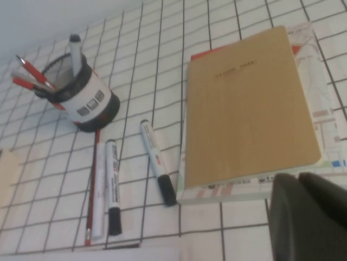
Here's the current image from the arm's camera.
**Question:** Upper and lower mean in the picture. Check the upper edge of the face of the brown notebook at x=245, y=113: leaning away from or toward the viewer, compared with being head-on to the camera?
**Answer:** away

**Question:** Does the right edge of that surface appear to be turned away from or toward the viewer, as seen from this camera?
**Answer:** toward

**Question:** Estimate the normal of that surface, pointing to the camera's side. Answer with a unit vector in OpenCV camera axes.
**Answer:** x=-0.46, y=-0.54, z=-0.70

